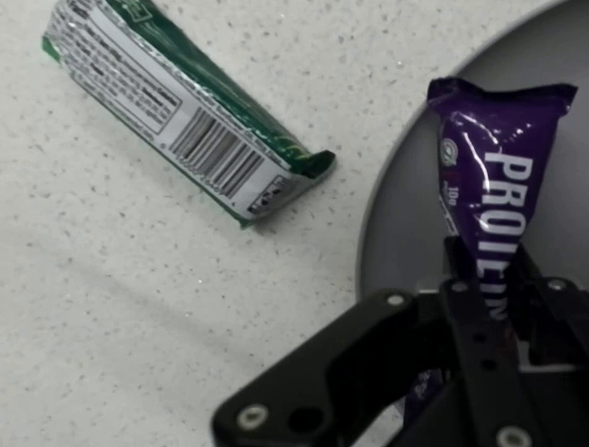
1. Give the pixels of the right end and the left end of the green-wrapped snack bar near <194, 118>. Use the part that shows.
<298, 208> and <58, 0>
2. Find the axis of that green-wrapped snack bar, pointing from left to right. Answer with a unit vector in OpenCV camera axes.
[0.75, 0.66, 0.05]
